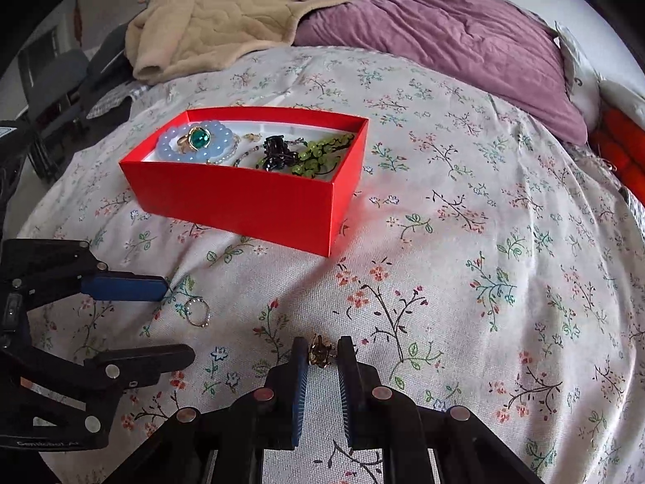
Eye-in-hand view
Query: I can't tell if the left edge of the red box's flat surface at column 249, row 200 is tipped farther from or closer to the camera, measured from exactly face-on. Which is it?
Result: farther
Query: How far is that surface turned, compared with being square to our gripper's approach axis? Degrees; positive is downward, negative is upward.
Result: 42
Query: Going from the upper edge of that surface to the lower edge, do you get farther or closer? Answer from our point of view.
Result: farther
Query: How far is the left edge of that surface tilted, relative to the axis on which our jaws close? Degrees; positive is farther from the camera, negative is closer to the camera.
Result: 18
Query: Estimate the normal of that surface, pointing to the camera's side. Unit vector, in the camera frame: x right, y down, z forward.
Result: (-0.32, 0.71, -0.63)
